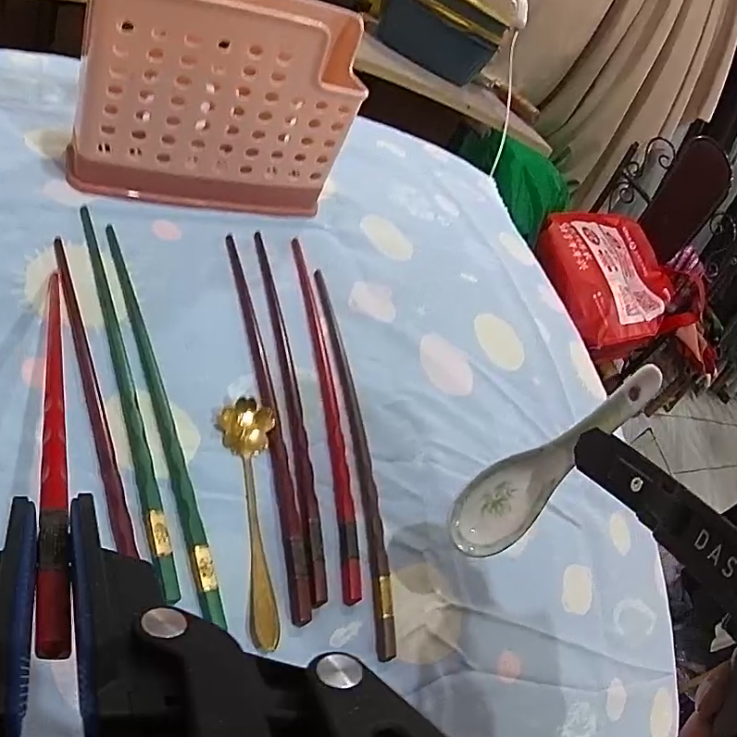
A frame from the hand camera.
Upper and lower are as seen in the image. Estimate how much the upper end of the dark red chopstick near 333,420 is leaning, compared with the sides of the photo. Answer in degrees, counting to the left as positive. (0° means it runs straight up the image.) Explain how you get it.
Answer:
Ends: upper 294,237; lower 353,605
Result: 9
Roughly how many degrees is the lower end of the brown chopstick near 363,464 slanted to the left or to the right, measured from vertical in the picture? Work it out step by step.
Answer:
Ends: lower 386,661; upper 317,270
Result: 10° right
